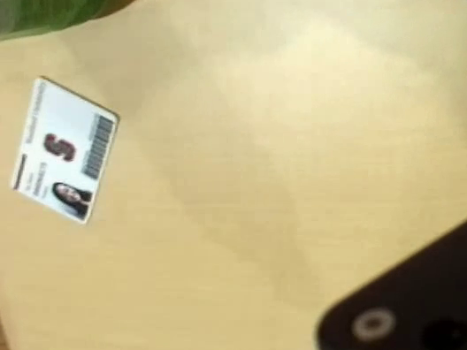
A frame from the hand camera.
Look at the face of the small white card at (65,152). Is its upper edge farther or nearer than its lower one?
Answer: Nearer
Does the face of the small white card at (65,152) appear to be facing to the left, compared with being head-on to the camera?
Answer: Yep
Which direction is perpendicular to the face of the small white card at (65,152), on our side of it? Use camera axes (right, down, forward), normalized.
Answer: (-0.53, 0.40, -0.75)
